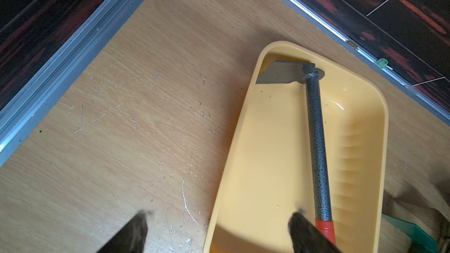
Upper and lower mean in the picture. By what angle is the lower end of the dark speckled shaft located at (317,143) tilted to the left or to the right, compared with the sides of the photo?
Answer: 5 deg right.
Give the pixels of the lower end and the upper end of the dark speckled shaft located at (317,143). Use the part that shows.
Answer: (323,220) and (311,73)
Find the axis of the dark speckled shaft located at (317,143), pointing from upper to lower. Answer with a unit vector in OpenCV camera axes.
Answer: (-0.03, 0.98, -0.21)
